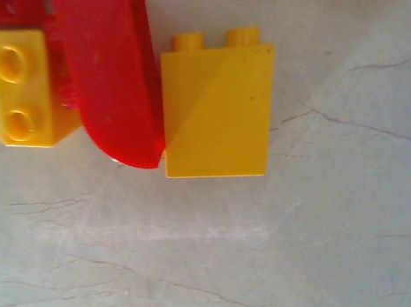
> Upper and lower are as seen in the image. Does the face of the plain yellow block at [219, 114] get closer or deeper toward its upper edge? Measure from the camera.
closer
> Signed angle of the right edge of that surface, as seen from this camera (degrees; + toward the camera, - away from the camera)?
-6
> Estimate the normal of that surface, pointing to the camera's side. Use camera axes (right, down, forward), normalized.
(0.06, 0.27, -0.96)
